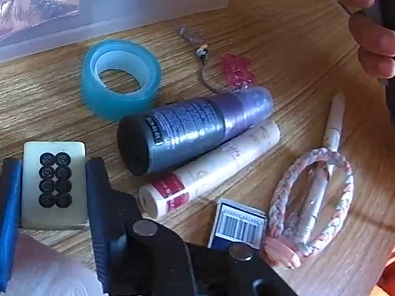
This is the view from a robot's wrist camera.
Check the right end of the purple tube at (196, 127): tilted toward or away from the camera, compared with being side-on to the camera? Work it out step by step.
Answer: Ends: right (271, 96); left (120, 154)
Axis, left to right (right, down, forward): (0.74, -0.29, 0.61)
Result: Away
